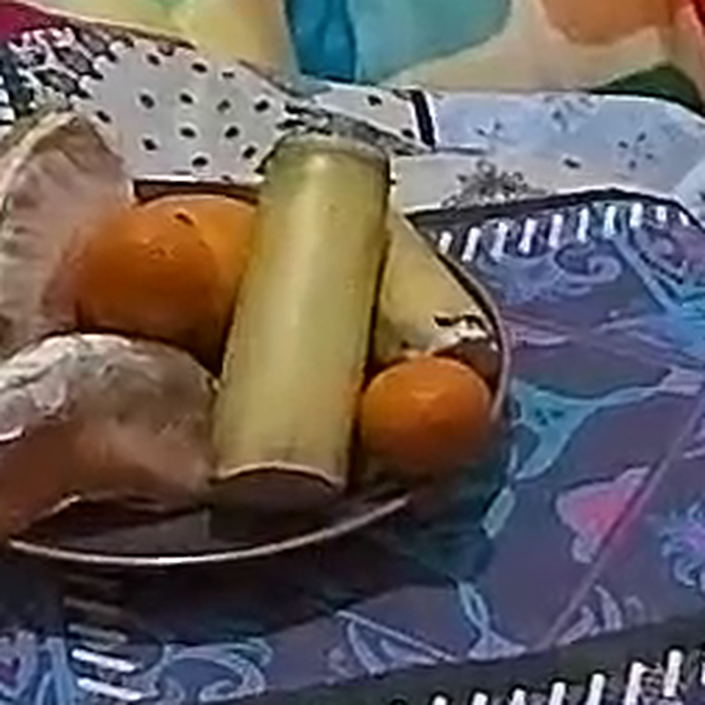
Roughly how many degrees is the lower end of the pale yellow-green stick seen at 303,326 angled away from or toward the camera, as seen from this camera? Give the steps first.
Ends: lower 266,527; upper 336,123
Axis, upper to lower (right, down, forward): x=-0.11, y=0.87, z=-0.49
Result: 30° toward the camera

